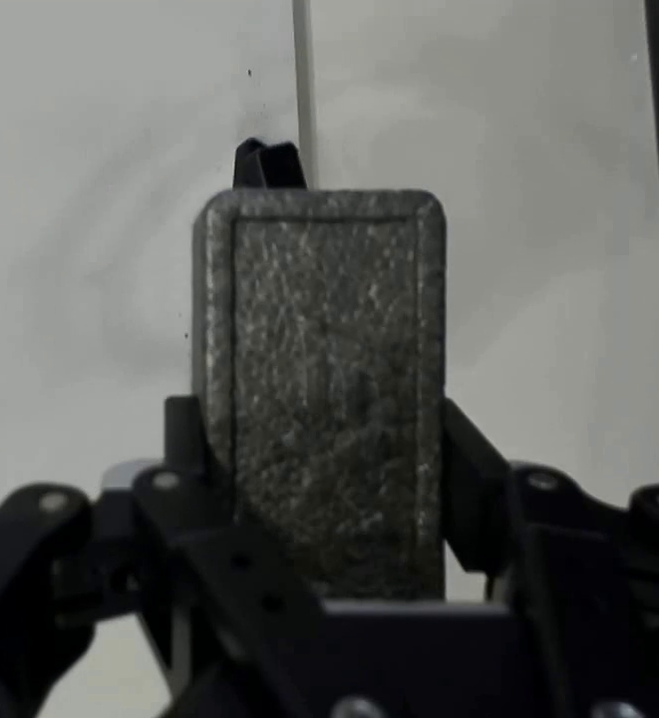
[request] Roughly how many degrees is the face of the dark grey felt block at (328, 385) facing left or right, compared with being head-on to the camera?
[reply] Right by 15°.
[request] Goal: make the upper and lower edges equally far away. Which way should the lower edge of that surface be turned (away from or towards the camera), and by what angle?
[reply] Turn it away from the camera by 1°.
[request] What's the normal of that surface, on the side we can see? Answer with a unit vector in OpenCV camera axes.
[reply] x=0.25, y=-0.06, z=-0.97
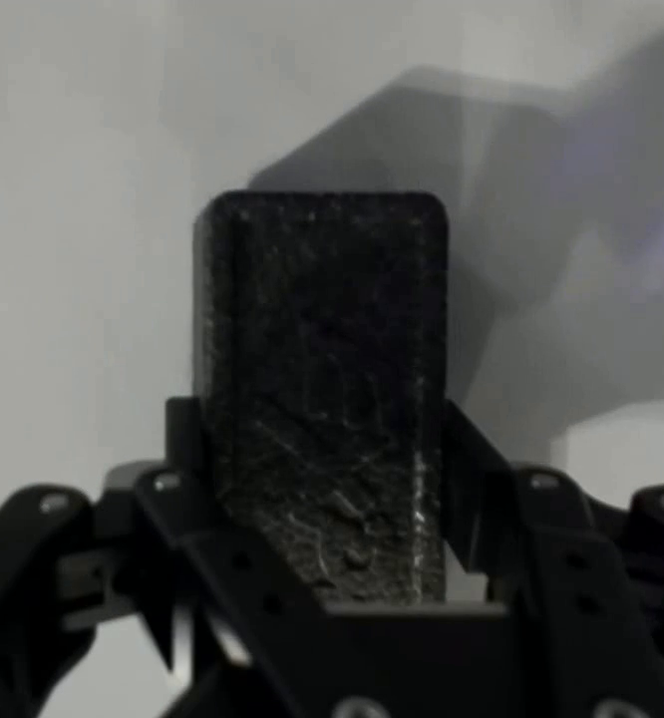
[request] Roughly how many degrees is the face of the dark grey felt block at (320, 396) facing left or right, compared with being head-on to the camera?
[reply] Right by 12°.
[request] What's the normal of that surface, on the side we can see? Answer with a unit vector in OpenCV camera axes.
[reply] x=0.22, y=0.06, z=-0.97
